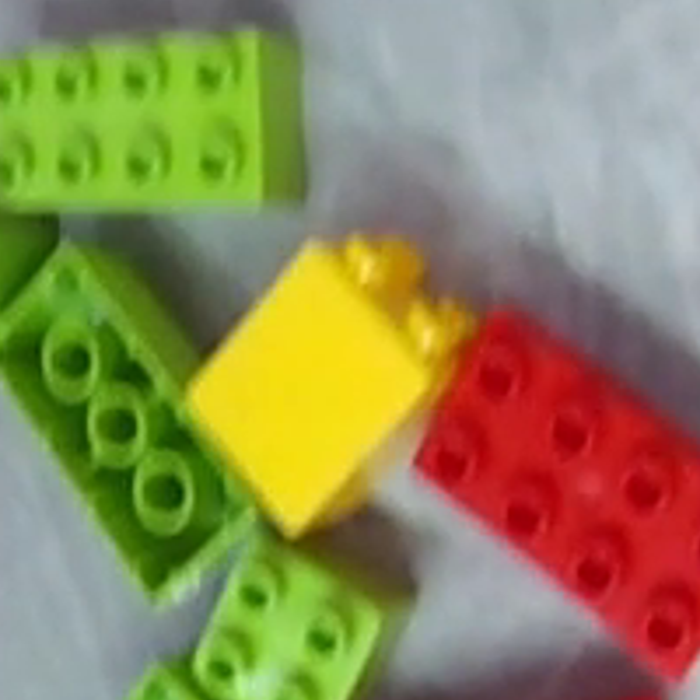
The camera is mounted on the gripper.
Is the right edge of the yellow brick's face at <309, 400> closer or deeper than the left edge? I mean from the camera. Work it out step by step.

Normal (right, down, forward): x=-0.39, y=0.05, z=-0.92
Result: Closer

